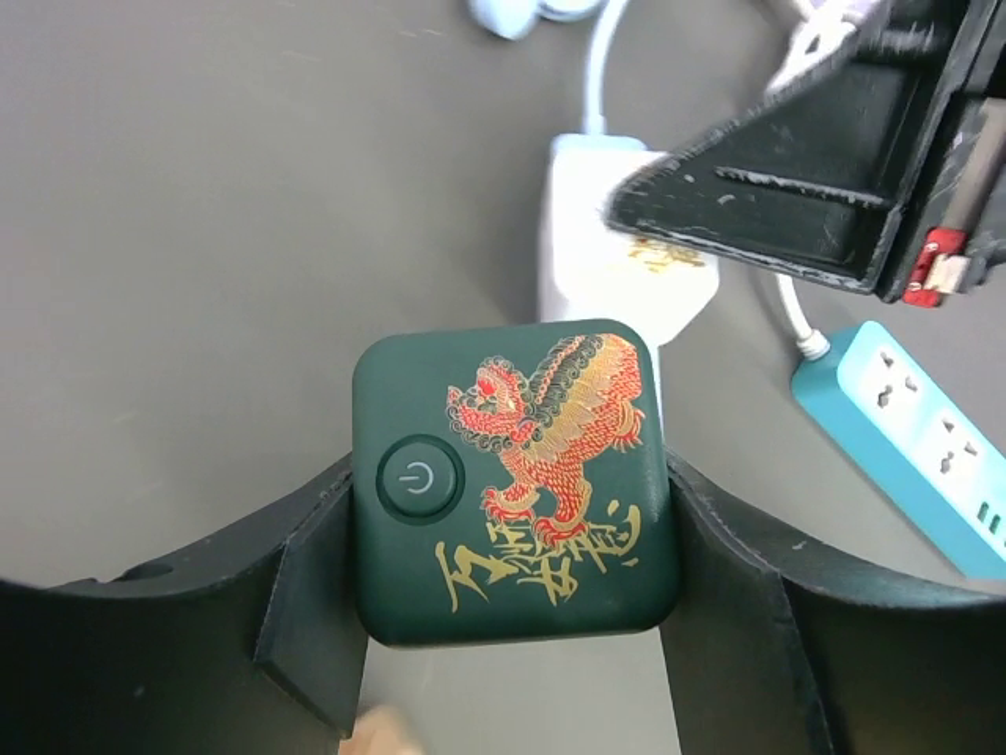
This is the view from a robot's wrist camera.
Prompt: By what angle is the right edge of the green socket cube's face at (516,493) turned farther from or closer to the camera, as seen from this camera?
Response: 1 degree closer to the camera

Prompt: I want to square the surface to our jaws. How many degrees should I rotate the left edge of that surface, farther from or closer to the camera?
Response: Turn it 1 degree closer to the camera

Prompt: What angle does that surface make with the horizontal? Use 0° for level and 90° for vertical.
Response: 21 degrees

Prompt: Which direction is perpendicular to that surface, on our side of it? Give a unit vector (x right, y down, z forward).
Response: x=-0.04, y=-0.29, z=-0.96

